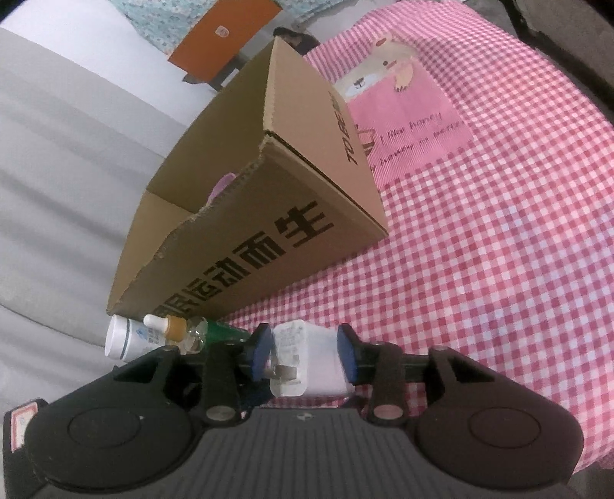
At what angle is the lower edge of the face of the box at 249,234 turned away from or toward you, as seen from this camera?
away from me by 53°
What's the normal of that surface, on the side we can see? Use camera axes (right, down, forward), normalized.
x=0.09, y=0.83, z=-0.55
